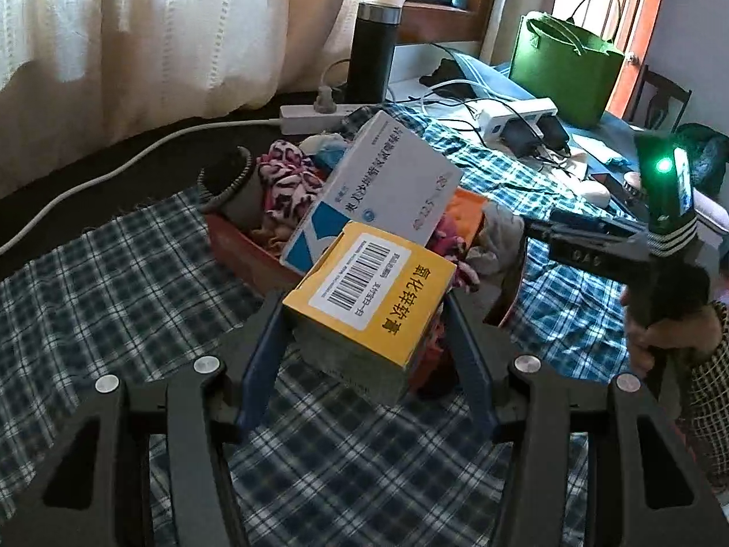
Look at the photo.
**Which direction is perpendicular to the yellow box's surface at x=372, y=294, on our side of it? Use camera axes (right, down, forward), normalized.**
(0.04, -0.59, -0.81)

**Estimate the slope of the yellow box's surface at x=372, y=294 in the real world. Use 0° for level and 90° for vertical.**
7 deg

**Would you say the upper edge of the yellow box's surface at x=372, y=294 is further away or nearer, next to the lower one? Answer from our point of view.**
further away

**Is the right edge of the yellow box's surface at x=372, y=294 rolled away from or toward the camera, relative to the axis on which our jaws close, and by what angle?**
away by 2 deg

